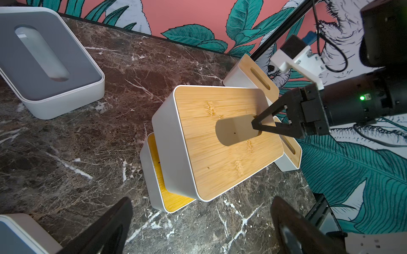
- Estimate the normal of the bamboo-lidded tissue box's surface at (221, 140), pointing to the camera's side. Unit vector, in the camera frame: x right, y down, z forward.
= [0.56, -0.30, -0.77]
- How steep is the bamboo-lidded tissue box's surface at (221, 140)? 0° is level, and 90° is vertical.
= 6 deg
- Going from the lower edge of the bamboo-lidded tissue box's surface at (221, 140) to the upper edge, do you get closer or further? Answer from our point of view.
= further
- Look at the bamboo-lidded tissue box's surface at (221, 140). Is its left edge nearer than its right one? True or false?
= true
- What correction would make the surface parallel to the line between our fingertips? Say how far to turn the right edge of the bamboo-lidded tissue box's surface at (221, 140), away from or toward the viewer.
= turn it toward the viewer by 33 deg
